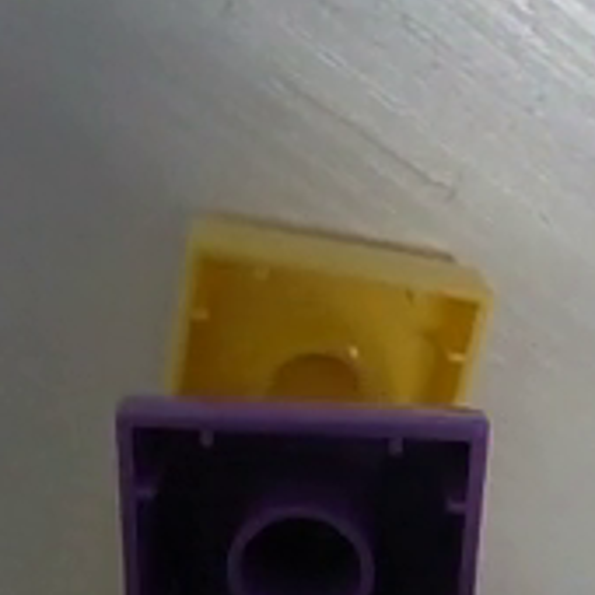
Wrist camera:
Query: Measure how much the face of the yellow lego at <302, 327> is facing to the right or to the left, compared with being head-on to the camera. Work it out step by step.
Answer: Normal (right, down, forward): x=-0.03, y=0.43, z=-0.90
Result: 2 degrees to the left
